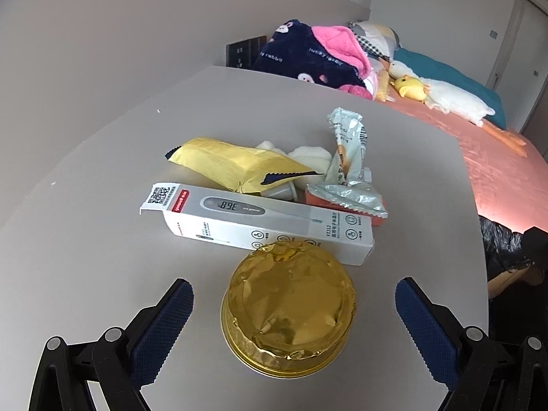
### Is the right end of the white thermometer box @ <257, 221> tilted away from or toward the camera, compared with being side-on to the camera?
Toward.

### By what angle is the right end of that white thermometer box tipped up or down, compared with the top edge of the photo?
Down by 7 degrees.

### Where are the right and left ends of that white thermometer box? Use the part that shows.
<374, 236> and <141, 205>

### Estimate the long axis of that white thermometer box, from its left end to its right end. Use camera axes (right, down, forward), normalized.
x=0.99, y=0.12, z=-0.08

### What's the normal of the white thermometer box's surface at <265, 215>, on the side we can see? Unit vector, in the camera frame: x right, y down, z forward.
x=0.05, y=-0.62, z=-0.79

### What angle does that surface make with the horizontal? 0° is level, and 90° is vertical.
3 degrees.

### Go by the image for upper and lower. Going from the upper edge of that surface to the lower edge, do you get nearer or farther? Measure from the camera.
Nearer.

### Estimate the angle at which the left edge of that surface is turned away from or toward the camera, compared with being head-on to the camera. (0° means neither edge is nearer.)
Toward by 2 degrees.

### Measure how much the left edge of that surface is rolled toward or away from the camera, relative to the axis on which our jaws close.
Toward by 6 degrees.

